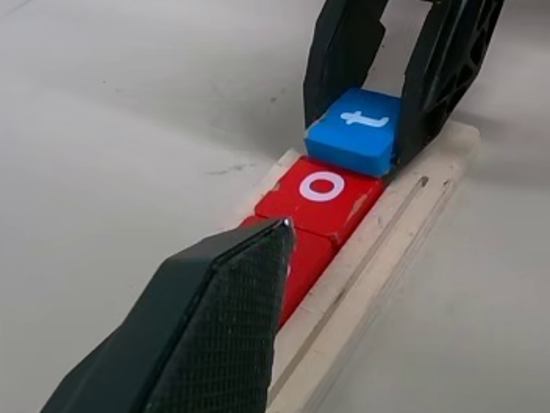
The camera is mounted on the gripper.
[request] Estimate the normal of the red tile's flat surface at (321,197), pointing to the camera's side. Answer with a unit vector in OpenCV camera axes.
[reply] (-0.21, -0.70, -0.68)
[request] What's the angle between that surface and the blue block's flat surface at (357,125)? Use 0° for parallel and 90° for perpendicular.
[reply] 2°
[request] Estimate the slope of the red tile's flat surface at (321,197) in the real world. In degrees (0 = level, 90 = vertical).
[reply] 2°
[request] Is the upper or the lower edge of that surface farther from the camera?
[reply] Upper
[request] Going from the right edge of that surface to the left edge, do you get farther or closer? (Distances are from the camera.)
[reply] Farther
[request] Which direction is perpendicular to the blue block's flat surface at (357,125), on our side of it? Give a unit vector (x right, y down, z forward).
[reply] (-0.23, -0.71, -0.67)
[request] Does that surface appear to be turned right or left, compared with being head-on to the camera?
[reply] Left
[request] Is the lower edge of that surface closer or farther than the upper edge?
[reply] Closer
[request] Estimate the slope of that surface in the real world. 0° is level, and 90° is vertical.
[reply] 1°
